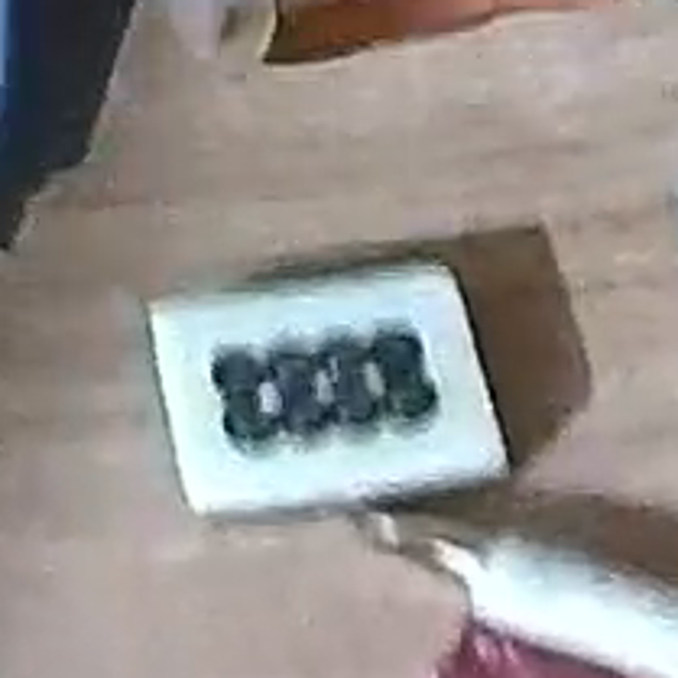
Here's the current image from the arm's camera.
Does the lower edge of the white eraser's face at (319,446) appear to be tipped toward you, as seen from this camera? Yes.
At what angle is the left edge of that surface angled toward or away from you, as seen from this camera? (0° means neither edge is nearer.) 4 degrees away.
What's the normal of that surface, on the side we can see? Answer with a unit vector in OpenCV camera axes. (-0.05, -0.24, -0.97)
